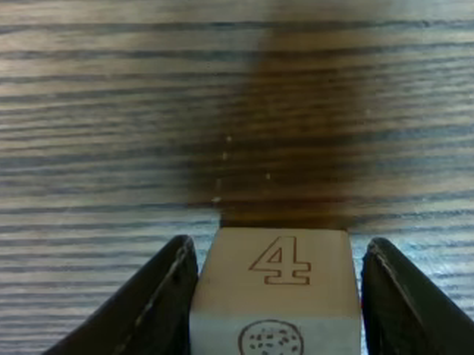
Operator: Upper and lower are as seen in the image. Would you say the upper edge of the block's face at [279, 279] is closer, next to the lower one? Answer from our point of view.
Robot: No
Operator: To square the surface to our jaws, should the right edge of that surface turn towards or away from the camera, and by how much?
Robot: Turn it 1 degree towards the camera
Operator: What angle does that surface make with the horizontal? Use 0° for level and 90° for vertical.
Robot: 87 degrees
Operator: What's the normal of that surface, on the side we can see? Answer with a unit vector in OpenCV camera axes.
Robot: (-0.01, -0.91, -0.41)
